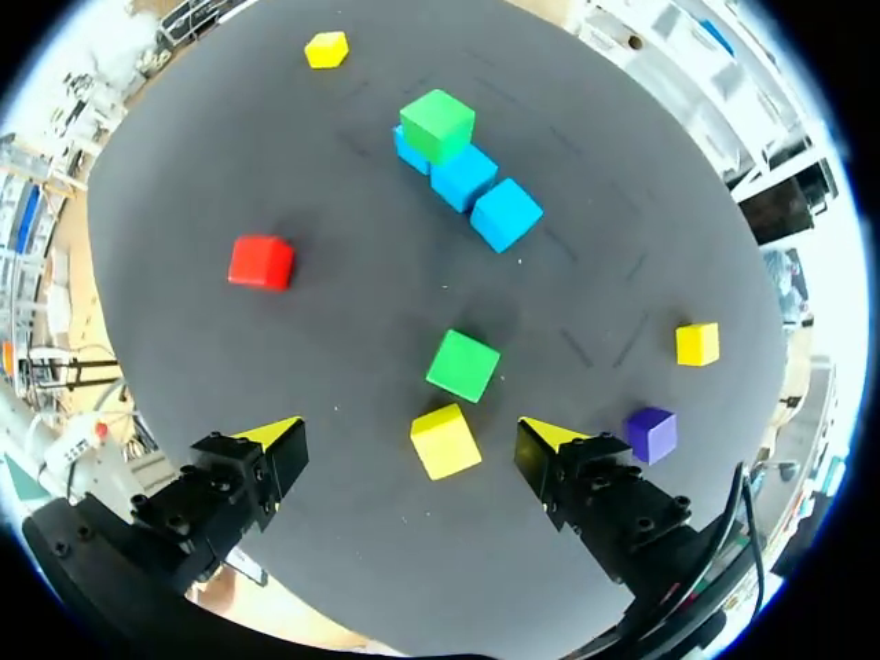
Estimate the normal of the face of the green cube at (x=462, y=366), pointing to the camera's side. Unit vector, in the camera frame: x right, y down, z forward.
(0.04, -0.01, -1.00)

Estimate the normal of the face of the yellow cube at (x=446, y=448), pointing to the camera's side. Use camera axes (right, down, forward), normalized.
(0.07, -0.03, -1.00)

